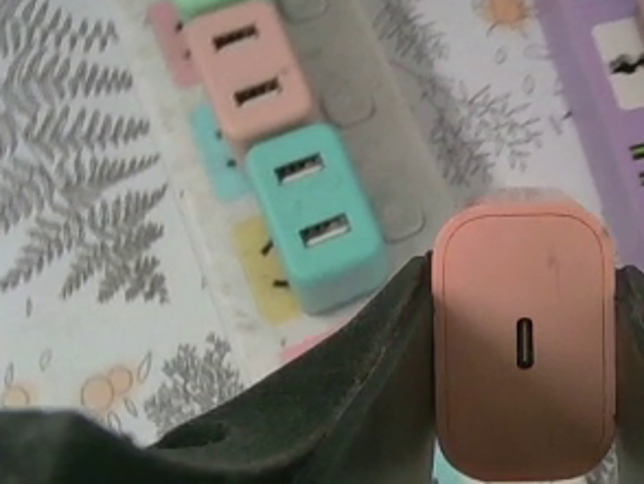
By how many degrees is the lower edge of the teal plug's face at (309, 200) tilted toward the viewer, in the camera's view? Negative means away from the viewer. 19
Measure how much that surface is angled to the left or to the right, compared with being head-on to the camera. 5 degrees left.
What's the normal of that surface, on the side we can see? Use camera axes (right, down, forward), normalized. x=-0.07, y=-0.27, z=-0.96
